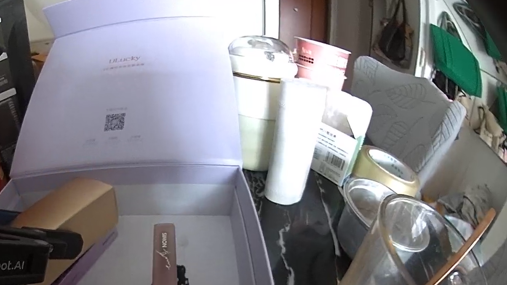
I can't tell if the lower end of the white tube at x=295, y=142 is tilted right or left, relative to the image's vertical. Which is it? Left
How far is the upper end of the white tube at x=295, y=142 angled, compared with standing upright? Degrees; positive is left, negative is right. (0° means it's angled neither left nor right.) 1
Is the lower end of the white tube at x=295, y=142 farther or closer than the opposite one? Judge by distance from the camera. Farther
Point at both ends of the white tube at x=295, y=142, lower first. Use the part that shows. x=280, y=204 and x=306, y=79
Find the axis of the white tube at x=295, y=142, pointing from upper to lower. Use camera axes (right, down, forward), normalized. [-0.14, 0.91, 0.40]
